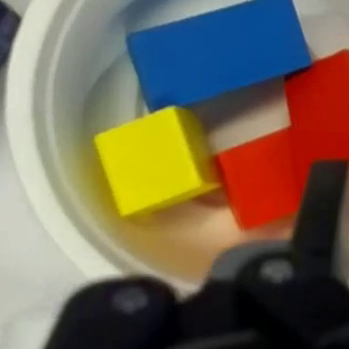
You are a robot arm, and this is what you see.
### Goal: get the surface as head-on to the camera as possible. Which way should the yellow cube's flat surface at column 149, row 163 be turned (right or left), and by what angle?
Turn it 13° right.

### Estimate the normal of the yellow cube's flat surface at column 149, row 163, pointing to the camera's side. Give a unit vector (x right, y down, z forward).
[-0.20, -0.04, -0.98]

